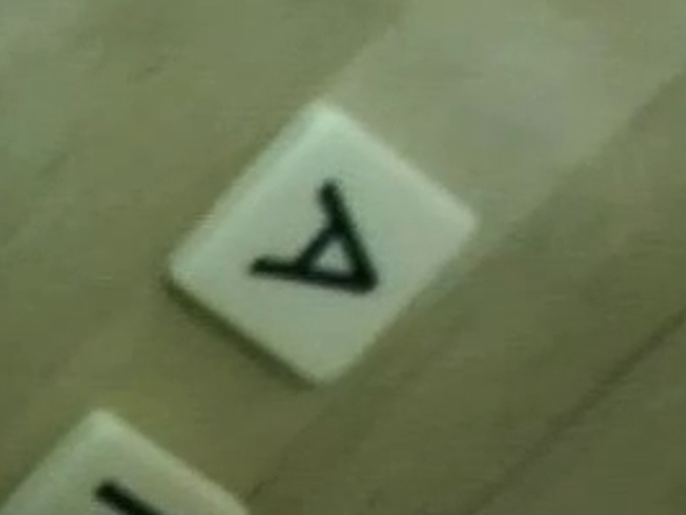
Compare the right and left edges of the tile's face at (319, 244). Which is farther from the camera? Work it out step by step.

Normal (right, down, forward): x=0.41, y=0.36, z=-0.84
Result: The right edge

